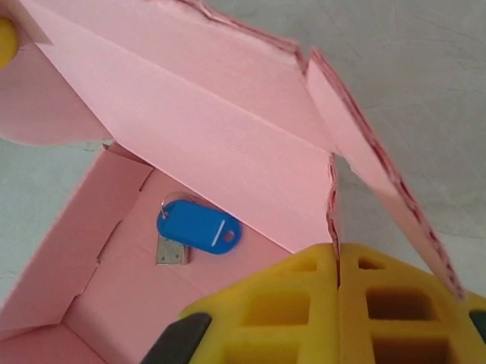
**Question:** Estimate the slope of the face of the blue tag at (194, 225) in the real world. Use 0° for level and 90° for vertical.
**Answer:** 8°

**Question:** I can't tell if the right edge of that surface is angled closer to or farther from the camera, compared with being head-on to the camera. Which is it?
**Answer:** closer

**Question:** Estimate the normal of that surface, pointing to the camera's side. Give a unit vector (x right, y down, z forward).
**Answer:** (-0.30, -0.23, -0.93)

